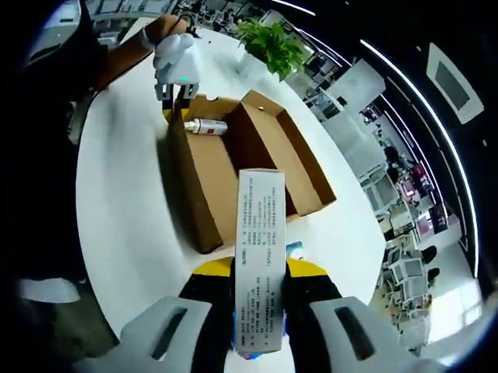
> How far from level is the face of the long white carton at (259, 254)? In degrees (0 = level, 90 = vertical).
33 degrees.
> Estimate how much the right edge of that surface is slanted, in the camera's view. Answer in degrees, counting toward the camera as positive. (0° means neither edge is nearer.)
-5
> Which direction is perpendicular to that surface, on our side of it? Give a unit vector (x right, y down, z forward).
(0.02, -0.32, -0.95)
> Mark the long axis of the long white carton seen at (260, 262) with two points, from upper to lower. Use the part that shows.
(261, 169) and (256, 353)
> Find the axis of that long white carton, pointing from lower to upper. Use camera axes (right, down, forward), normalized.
(0.03, -0.95, 0.32)
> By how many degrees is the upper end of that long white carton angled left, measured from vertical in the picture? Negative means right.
-1
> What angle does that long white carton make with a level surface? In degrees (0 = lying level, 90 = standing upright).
13 degrees.
